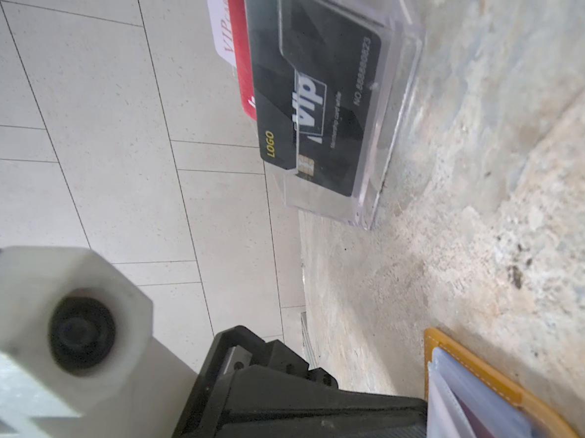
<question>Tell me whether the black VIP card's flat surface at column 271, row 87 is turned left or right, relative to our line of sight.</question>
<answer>Left.</answer>
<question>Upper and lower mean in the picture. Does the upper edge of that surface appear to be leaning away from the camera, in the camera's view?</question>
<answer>No.</answer>
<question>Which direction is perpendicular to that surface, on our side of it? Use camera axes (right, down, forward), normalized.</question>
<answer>x=-0.36, y=0.73, z=-0.58</answer>
